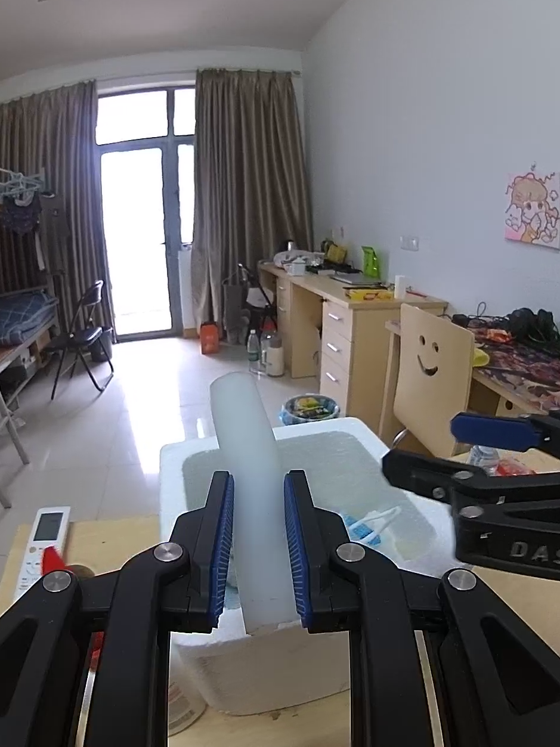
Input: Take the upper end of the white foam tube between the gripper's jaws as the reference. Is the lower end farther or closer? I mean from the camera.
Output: Closer.
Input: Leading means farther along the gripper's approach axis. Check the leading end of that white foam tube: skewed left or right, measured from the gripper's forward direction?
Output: Left.
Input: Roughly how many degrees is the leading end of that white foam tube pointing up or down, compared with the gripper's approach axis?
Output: Up by 31°.
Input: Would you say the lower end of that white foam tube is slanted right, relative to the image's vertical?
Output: Yep.
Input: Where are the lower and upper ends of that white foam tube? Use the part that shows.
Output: (275,632) and (237,371)
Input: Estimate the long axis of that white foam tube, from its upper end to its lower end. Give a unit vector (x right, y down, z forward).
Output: [0.17, 0.69, -0.70]
